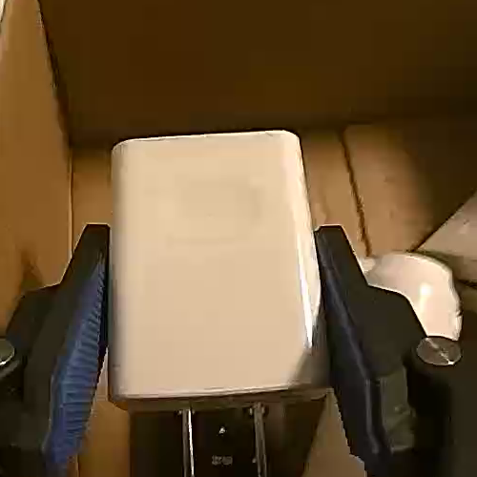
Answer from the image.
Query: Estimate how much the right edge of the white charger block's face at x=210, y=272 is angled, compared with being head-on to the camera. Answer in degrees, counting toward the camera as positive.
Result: 2
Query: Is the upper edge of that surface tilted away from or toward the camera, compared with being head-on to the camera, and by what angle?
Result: Away from the camera by 17°
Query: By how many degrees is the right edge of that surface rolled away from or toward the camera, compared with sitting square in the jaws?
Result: Toward the camera by 3°
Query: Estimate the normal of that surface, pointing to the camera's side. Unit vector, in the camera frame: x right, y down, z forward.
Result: x=0.00, y=-0.35, z=-0.94
